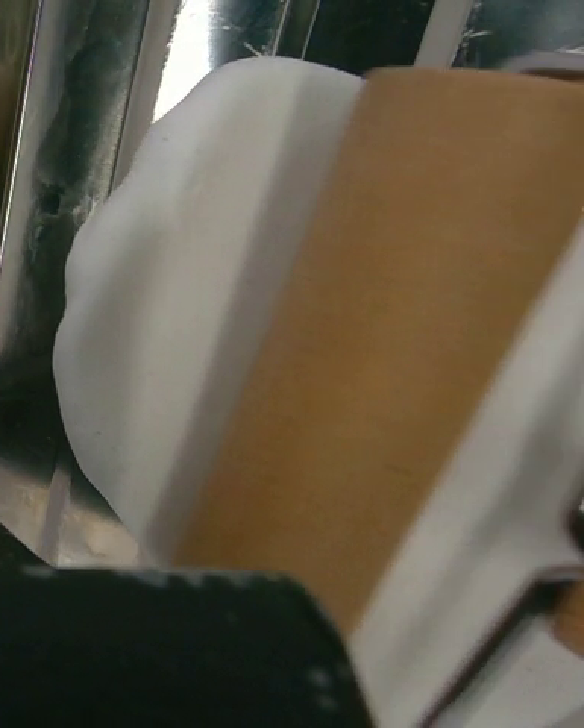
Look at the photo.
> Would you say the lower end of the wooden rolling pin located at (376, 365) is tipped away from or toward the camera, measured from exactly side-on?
Away from the camera.
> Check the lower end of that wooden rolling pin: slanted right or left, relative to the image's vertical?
Left.
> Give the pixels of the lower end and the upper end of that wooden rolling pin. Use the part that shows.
(255, 604) and (525, 74)
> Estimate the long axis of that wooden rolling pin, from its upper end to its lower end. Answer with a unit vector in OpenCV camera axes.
[-0.36, 0.90, 0.25]
